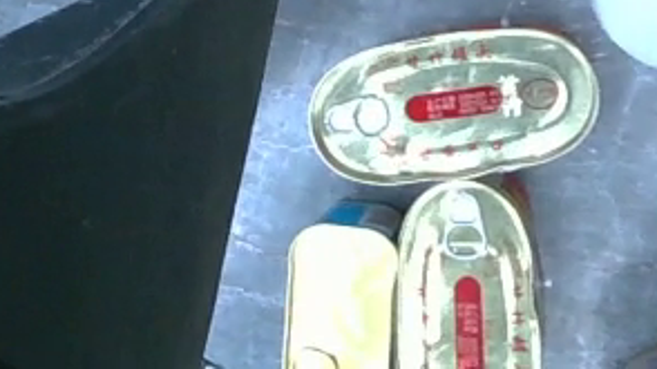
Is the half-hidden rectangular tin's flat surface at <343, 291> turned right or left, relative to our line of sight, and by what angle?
left by 15 degrees
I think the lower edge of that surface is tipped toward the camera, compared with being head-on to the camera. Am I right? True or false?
false
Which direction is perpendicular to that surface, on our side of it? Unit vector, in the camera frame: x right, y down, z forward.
(-0.26, 0.25, -0.93)
